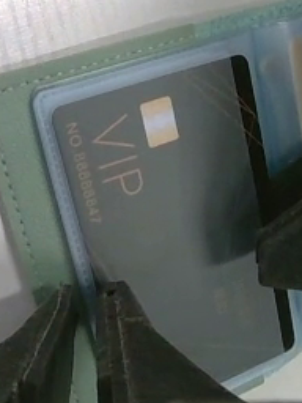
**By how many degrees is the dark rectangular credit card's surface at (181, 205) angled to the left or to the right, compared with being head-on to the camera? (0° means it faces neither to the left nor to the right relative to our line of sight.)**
31° right

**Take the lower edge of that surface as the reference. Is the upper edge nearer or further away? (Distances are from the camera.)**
nearer

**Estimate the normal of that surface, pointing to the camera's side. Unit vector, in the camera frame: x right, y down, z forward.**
(0.47, 0.14, -0.87)

